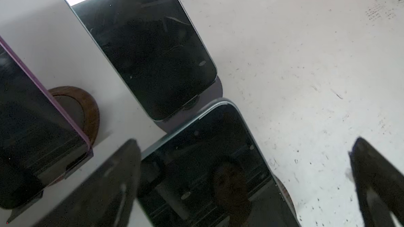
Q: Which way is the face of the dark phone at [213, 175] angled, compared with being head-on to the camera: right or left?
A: Right
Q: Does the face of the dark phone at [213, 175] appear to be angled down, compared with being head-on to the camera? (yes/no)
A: Yes
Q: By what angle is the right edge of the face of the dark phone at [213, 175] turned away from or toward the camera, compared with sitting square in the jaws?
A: 21° away from the camera
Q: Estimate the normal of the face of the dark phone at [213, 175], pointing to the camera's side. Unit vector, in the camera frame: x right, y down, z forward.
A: x=0.19, y=0.32, z=-0.93
